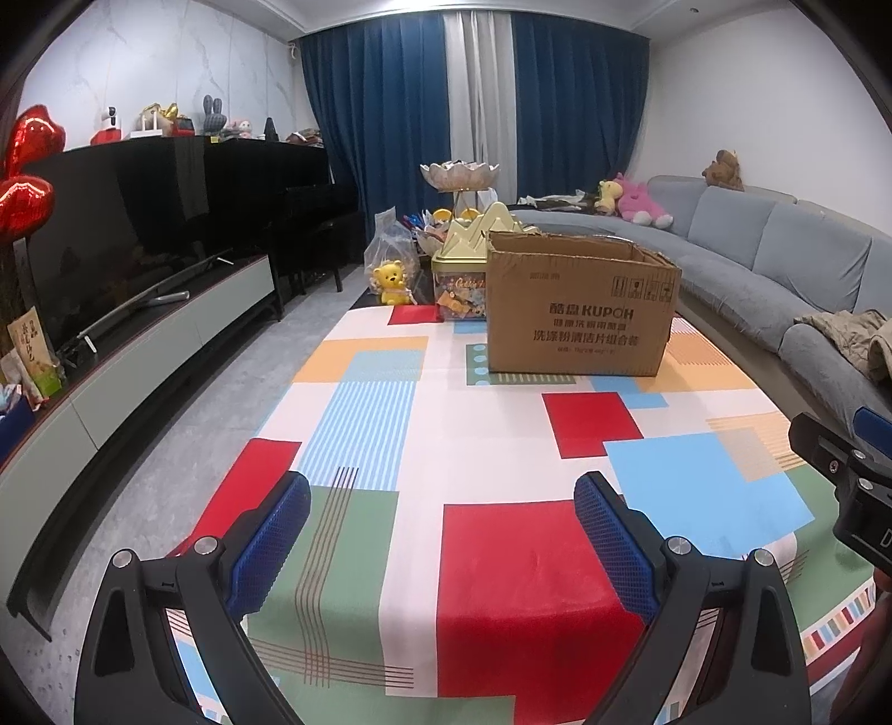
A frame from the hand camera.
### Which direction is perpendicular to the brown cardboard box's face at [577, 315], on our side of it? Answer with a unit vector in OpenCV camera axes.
(-0.10, 0.52, -0.85)

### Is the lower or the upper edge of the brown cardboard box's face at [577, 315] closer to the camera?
Upper.

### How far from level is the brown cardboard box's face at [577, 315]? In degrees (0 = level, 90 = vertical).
88°.

